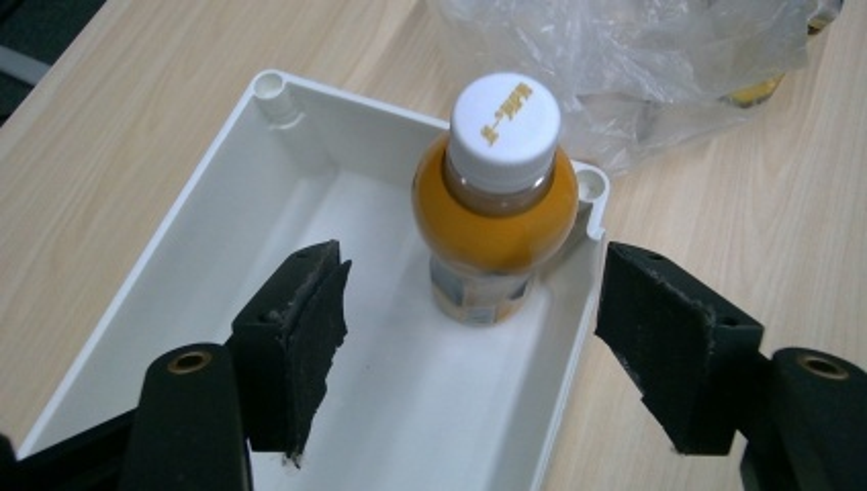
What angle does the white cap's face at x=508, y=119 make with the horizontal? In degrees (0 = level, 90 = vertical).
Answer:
1 degree
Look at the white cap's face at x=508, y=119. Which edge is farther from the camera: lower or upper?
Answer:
upper
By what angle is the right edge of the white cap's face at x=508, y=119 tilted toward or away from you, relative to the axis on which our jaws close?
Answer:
3 degrees toward
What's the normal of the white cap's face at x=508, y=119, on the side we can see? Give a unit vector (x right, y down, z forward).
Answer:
x=-0.05, y=-0.32, z=-0.95
